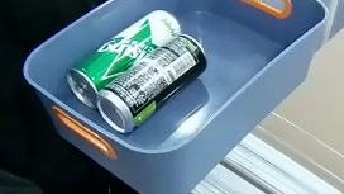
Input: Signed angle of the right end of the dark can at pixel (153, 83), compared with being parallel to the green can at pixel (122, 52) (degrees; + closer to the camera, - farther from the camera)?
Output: -2
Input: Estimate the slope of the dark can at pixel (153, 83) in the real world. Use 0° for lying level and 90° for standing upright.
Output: 1 deg
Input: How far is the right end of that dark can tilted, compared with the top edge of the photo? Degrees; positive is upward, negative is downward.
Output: 38
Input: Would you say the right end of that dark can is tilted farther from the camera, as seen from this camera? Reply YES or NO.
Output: YES
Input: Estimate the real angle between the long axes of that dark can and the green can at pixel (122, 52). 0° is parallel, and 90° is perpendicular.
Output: 2 deg
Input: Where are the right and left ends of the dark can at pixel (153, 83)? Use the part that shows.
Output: (201, 46) and (106, 120)
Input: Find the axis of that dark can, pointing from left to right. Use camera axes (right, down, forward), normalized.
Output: x=0.68, y=-0.56, z=0.47
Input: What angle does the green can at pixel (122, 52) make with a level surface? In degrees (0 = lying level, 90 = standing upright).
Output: 0 deg
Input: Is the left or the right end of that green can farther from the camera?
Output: the right end
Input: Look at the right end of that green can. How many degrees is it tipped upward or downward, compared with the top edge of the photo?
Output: upward by 36 deg
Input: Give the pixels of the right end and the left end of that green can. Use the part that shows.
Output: (174, 16) and (71, 90)
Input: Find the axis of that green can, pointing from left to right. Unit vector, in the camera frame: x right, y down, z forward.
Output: x=0.70, y=-0.57, z=0.43
